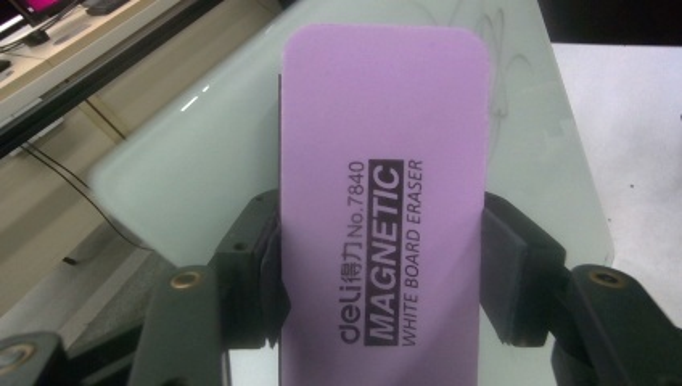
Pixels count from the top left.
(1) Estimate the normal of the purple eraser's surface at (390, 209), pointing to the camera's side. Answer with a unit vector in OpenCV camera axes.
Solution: (0.04, 0.03, -1.00)
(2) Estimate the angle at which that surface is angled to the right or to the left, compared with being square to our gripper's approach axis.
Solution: 2 deg right
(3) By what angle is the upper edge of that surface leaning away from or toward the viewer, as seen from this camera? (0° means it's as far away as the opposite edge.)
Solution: 4 deg toward
